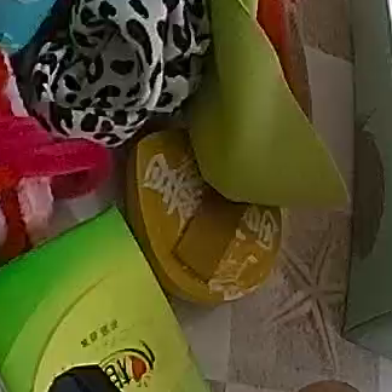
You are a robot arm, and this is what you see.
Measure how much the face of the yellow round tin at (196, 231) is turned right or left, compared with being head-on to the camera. right by 31°
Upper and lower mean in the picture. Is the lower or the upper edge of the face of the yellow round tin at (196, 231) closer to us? lower
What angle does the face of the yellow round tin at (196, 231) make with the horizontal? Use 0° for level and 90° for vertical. 2°
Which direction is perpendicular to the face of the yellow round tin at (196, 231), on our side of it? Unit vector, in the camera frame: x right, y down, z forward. (0.48, -0.37, -0.79)
